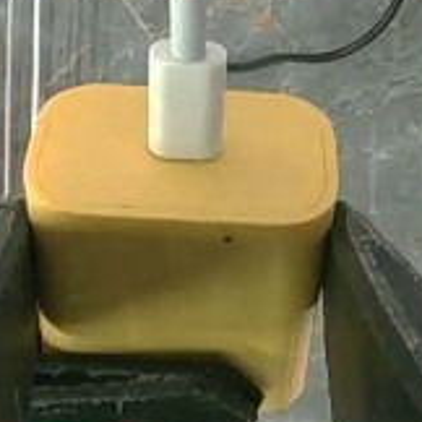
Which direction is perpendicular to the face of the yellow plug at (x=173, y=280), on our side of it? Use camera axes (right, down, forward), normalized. [-0.03, 0.67, -0.74]
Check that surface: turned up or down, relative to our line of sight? down
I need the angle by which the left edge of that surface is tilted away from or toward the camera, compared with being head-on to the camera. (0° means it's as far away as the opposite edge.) away from the camera by 5°
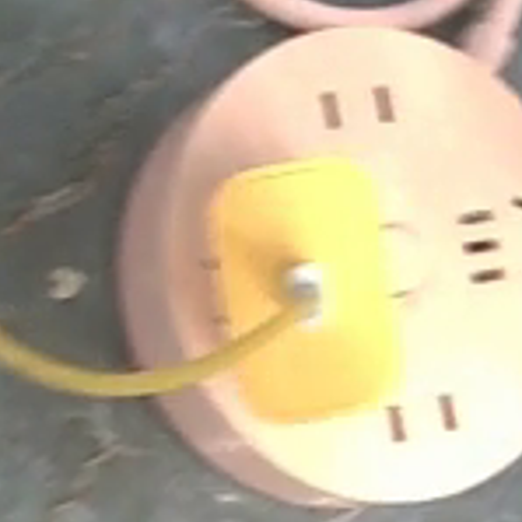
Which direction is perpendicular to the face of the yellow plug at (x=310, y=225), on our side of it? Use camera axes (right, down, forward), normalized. [0.04, -0.02, -1.00]
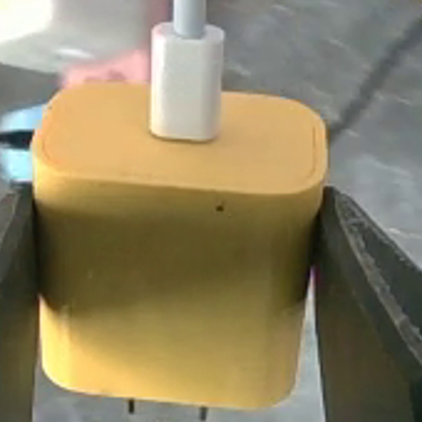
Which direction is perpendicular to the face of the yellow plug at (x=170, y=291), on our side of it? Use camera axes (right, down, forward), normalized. [-0.08, 0.58, -0.81]
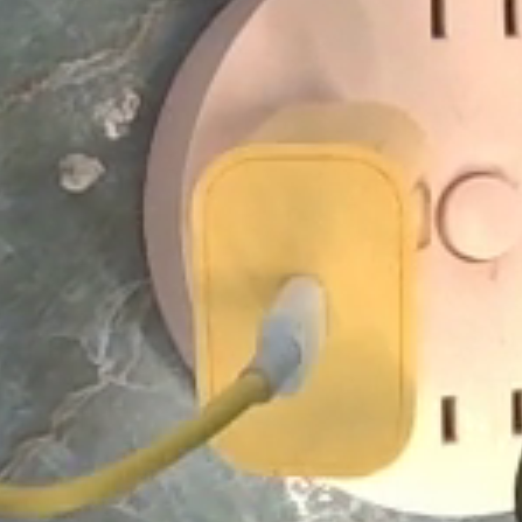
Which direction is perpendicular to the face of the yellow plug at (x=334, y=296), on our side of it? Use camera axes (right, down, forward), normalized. [-0.13, 0.21, -0.97]
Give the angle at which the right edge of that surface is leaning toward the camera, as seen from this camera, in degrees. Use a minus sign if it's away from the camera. 4
